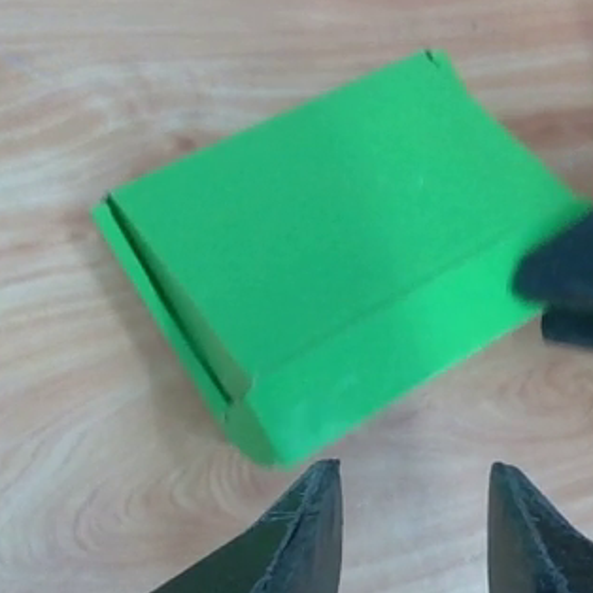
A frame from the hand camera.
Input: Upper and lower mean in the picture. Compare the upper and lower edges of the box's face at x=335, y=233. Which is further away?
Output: the upper edge
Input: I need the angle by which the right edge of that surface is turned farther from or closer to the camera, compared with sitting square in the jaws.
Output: farther from the camera by 4°
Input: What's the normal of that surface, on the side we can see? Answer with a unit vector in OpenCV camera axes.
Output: [-0.05, -0.56, -0.83]
